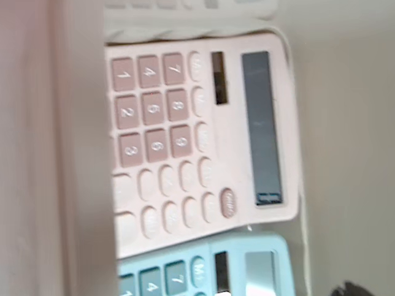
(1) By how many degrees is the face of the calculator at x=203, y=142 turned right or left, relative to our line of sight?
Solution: 33° right
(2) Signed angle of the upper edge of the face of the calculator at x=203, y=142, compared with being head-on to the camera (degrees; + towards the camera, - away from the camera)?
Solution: 6
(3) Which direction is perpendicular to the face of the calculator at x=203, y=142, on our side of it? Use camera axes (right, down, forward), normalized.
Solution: [0.53, 0.10, -0.84]
